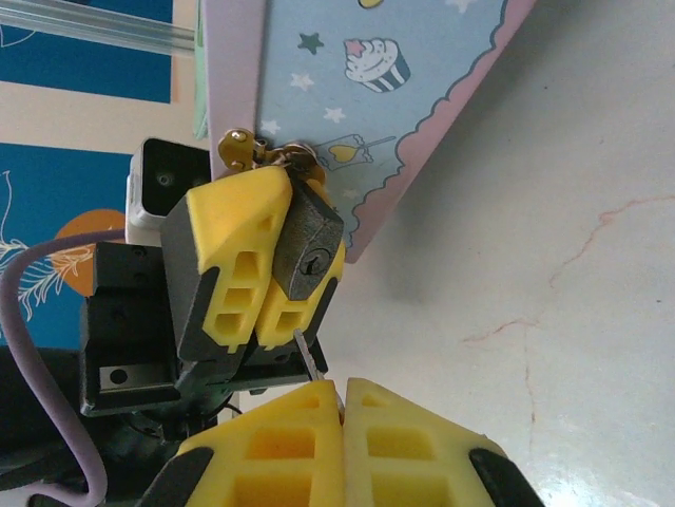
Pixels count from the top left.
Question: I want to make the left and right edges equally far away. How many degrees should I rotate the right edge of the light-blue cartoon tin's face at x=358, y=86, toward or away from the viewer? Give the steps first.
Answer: Normal (right, down, forward): x=-0.06, y=0.87, z=-0.49
Result: Turn it away from the viewer by 2°.

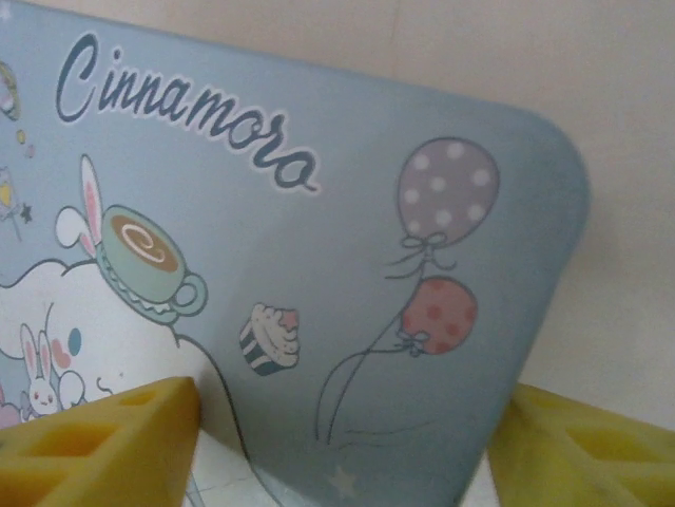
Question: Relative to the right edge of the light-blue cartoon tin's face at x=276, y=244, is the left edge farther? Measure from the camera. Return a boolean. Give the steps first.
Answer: Normal (right, down, forward): x=-0.44, y=0.08, z=-0.89
Result: True

